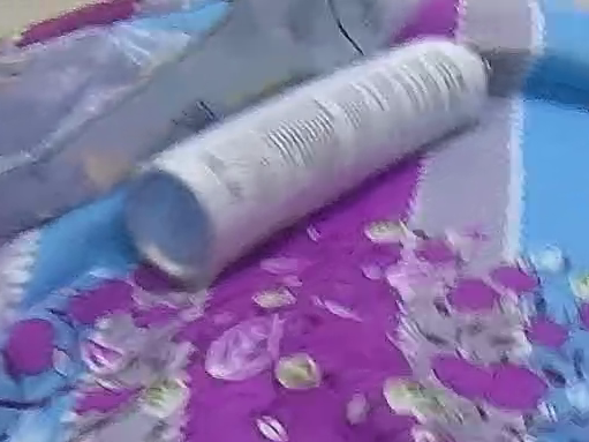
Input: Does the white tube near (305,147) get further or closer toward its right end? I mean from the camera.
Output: Further
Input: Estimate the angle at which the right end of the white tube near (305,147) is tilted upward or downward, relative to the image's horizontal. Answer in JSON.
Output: {"direction": "up", "degrees": 29}
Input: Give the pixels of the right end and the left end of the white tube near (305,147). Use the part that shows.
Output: (481,60) and (139,253)
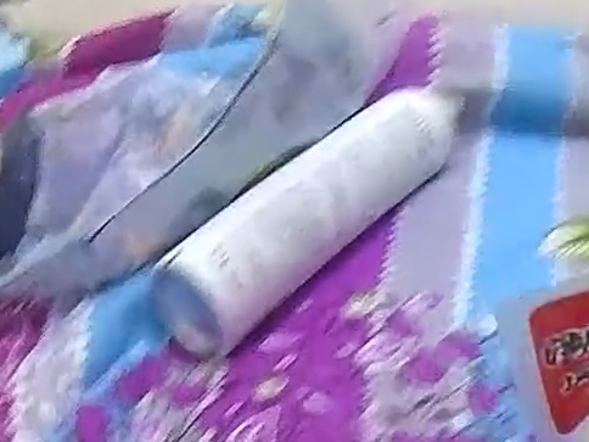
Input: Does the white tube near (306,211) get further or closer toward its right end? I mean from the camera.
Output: Further
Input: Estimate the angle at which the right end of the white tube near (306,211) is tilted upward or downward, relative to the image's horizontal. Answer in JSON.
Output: {"direction": "up", "degrees": 38}
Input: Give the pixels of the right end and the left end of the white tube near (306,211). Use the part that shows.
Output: (460,101) and (163,333)
